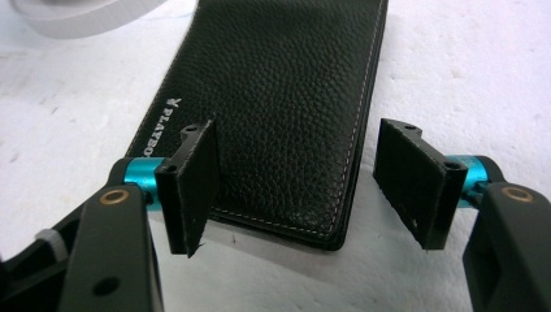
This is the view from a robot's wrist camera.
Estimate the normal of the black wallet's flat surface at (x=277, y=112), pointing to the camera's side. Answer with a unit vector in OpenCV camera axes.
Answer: (-0.22, -0.40, -0.89)
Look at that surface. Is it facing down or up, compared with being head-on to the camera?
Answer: Up
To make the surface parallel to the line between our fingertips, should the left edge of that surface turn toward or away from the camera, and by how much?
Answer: Turn it 13 deg toward the camera
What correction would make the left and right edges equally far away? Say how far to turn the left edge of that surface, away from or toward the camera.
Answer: Turn it 15 deg toward the camera
